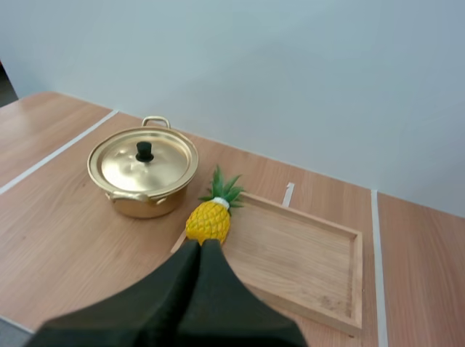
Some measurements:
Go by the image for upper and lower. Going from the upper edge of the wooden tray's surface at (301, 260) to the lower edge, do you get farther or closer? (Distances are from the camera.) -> closer
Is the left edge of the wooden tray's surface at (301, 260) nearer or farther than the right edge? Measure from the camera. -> nearer
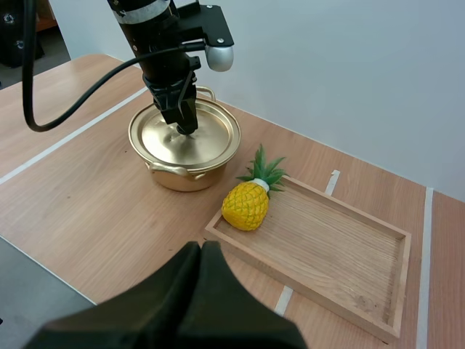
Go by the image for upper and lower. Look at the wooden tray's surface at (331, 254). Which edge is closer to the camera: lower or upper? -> lower
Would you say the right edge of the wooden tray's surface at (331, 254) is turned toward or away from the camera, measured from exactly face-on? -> away
